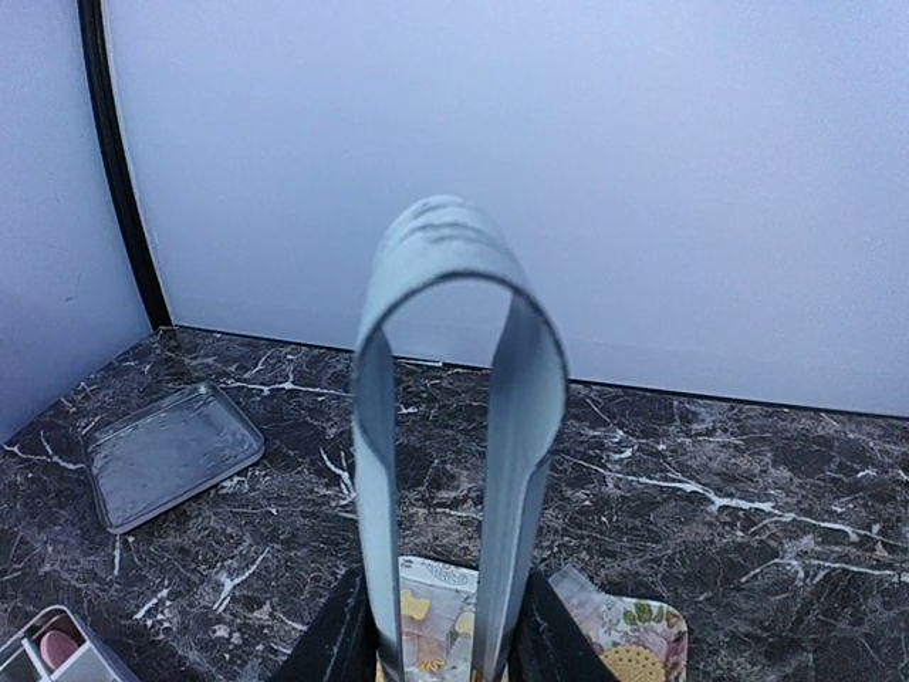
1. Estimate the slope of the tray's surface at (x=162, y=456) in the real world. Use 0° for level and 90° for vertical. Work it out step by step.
Normal (right, down, forward): x=-0.06, y=-0.87, z=-0.48
Up: x=-0.07, y=-0.87, z=-0.49
Result: 1°
